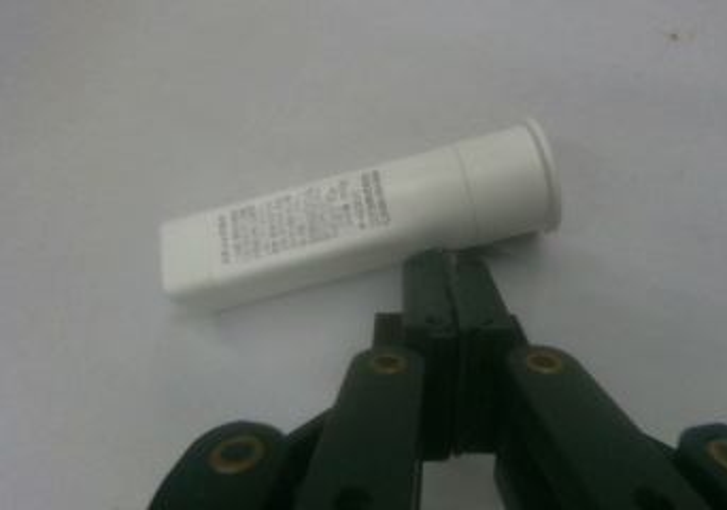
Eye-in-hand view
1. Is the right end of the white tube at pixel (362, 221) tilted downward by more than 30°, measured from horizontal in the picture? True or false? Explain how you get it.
Ends: right (553, 168); left (161, 277)
Result: false
